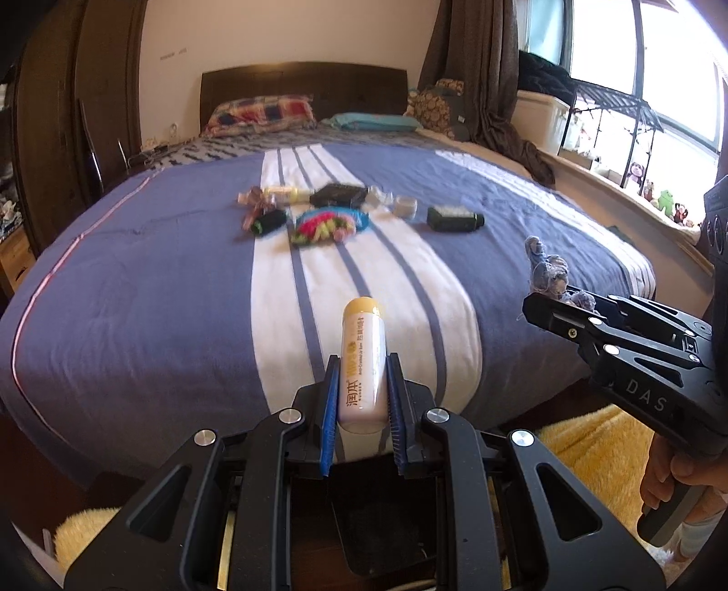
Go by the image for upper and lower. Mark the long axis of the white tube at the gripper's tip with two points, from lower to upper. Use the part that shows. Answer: (362, 434) and (362, 297)
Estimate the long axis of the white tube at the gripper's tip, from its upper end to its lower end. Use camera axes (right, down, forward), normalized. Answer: x=0.00, y=0.63, z=-0.77
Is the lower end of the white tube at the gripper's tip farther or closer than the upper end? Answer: Closer
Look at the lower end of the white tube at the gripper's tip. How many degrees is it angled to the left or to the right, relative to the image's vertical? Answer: 0 degrees
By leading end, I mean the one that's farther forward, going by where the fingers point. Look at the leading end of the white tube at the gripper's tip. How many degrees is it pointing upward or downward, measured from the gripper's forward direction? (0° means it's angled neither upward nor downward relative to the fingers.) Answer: Upward by 24 degrees
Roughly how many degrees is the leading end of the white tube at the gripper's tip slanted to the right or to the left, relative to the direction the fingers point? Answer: 0 degrees
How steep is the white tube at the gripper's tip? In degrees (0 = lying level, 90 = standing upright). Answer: 0 degrees
